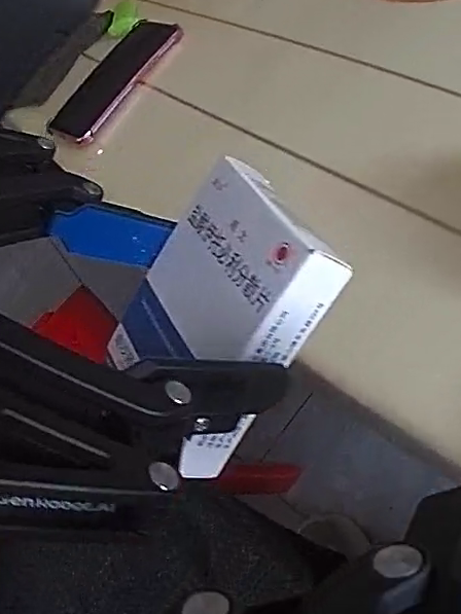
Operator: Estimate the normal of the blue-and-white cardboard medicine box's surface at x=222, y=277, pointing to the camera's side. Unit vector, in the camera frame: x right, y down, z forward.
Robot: (-0.70, -0.23, -0.68)
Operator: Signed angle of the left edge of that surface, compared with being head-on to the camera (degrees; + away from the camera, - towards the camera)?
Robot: 47
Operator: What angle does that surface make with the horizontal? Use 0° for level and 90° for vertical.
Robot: 18 degrees
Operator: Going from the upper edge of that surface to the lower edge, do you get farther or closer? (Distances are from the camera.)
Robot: Closer
